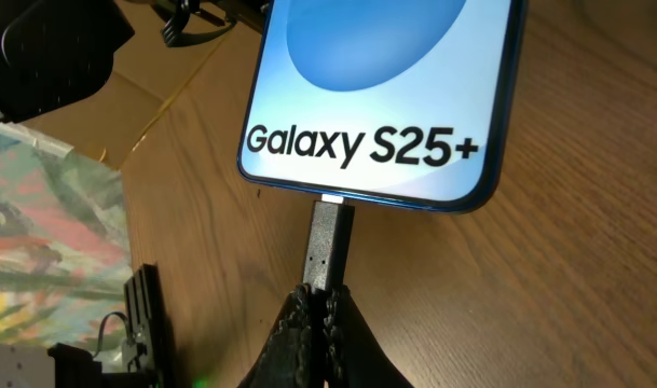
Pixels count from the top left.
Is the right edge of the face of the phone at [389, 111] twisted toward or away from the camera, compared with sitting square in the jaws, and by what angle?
Toward by 31 degrees.

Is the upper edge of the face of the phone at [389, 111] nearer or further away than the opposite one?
Further away.

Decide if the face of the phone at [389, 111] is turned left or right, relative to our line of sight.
Left.

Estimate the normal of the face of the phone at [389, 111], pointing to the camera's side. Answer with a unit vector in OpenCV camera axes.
x=-0.47, y=-0.16, z=-0.87

